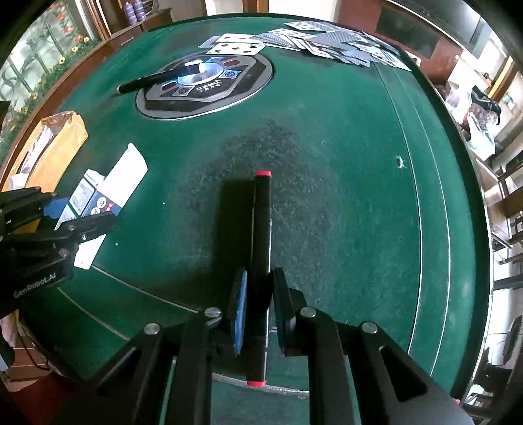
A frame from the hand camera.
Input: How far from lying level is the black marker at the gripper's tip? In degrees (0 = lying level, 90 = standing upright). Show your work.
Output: Ends: upper (264, 170); lower (254, 386)
Axis, lower to upper (right, down, forward): [0.04, -0.92, 0.39]
Up: [-0.01, -0.36, -0.93]
Result: 2 deg
